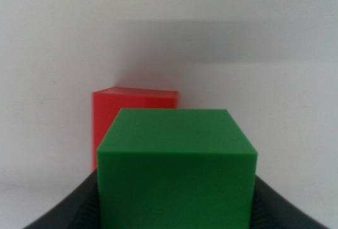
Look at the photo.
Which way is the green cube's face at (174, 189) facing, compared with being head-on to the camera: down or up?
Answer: down
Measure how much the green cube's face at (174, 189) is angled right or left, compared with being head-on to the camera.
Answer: right by 3 degrees
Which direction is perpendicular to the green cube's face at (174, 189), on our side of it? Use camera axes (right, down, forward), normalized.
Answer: [0.03, 0.27, -0.96]
